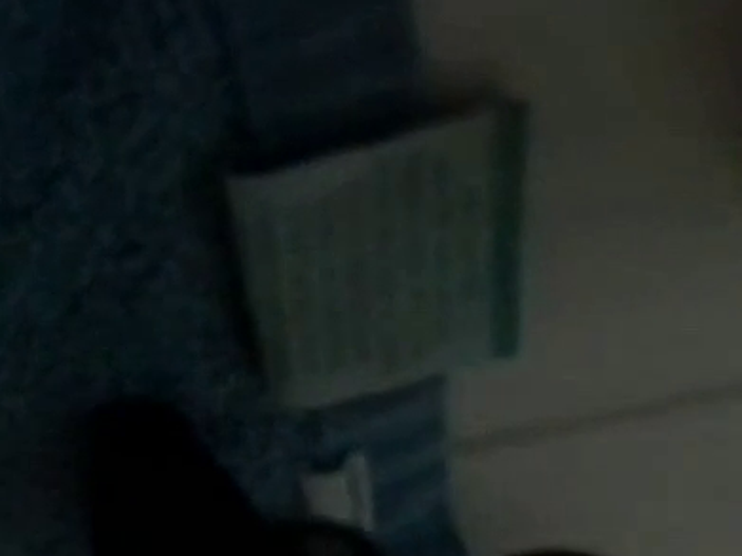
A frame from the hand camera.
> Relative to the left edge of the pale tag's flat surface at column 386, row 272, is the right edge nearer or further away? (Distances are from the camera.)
Further away.
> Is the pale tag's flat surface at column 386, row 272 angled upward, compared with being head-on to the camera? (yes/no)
No.
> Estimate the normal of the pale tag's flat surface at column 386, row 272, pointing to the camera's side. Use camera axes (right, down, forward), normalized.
[0.42, 0.58, -0.70]
